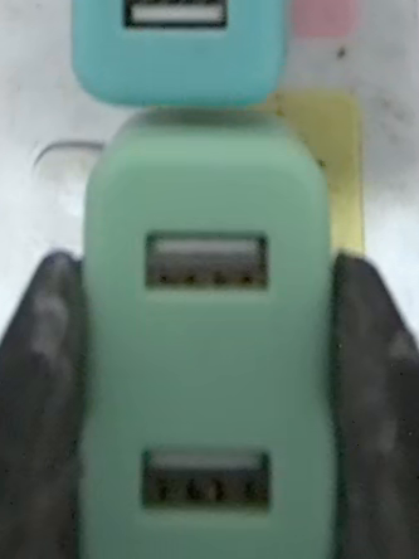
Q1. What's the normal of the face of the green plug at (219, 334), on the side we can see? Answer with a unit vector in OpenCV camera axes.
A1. (-0.02, 0.30, -0.95)

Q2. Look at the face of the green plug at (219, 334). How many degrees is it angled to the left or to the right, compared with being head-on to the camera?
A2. 1° left

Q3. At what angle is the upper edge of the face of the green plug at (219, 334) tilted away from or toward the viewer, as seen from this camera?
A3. 20° toward

